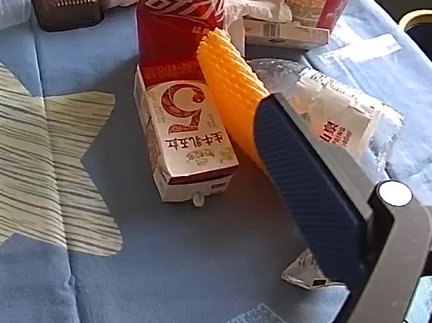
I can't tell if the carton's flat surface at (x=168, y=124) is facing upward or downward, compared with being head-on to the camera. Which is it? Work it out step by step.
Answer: Normal (right, down, forward): x=0.24, y=-0.56, z=-0.80
Result: Up
